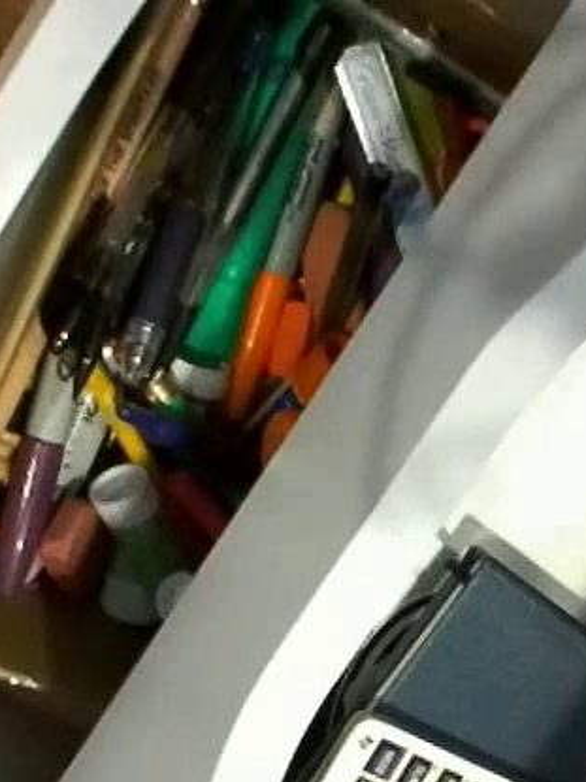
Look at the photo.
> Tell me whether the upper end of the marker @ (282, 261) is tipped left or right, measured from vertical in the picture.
Right.
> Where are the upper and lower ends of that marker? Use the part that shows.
(336, 95) and (230, 418)
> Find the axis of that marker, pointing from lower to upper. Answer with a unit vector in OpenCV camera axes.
x=0.33, y=-0.94, z=-0.08
